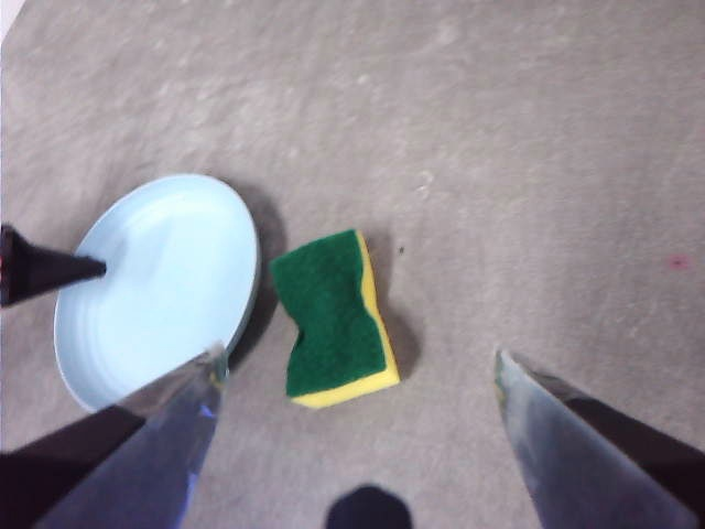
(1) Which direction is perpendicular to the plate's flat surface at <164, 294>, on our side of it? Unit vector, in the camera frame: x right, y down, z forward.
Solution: [-0.44, -0.35, -0.83]
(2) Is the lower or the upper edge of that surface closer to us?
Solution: Lower
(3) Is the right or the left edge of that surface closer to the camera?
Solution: Right
